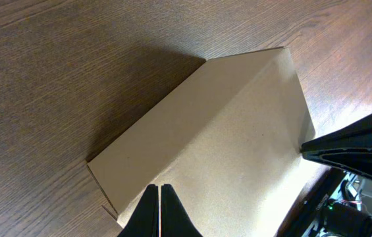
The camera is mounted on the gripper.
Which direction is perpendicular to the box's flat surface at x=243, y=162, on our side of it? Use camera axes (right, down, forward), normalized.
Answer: [0.58, 0.03, -0.81]
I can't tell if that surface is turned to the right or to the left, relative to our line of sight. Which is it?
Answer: Right.
